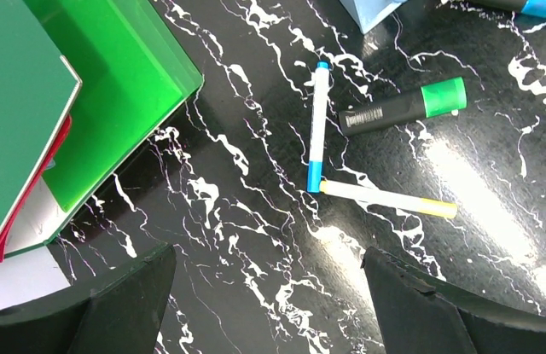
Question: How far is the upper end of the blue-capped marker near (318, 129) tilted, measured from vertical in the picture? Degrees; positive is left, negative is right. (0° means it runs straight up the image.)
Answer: -4

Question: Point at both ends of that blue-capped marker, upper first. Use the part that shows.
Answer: (323, 61) and (313, 192)

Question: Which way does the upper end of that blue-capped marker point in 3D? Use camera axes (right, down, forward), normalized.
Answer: [0.06, -1.00, 0.01]

